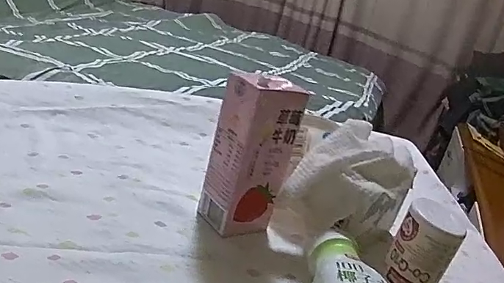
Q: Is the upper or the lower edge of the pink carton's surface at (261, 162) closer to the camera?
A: Upper
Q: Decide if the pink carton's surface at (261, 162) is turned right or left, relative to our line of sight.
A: Right
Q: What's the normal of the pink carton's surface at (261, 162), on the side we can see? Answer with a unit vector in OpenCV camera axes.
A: [0.57, 0.41, -0.72]
